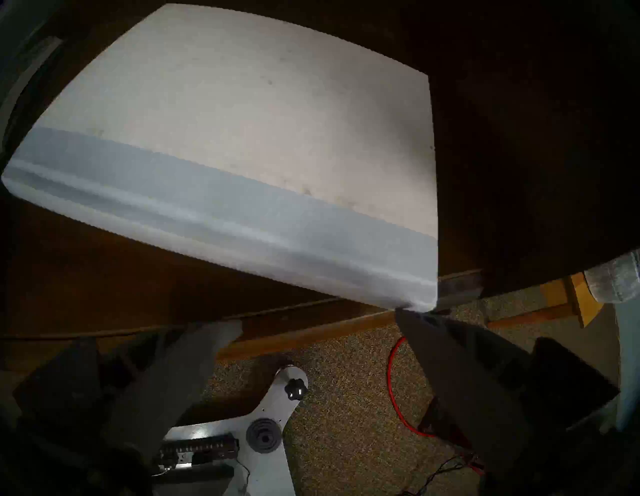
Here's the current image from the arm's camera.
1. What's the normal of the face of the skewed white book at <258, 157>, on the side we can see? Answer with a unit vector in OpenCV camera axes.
x=0.23, y=-0.33, z=-0.92
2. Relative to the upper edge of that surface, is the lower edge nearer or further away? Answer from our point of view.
nearer
